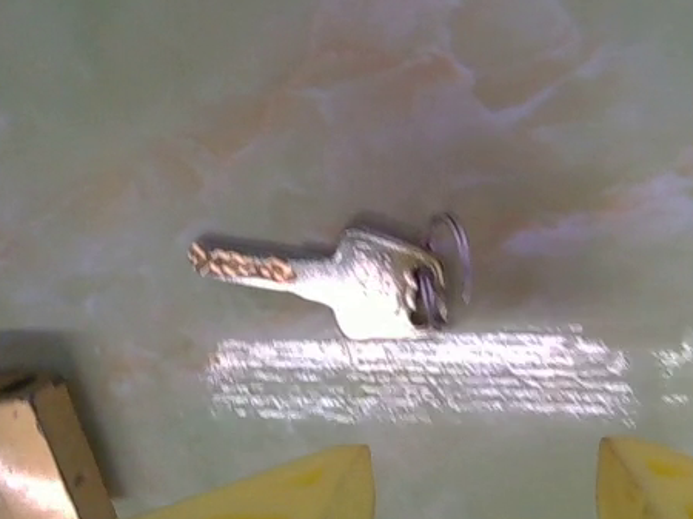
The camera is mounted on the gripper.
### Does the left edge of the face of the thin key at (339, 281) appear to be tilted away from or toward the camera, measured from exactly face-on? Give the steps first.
Normal (right, down, forward): [-0.32, 0.33, -0.89]
Result: away

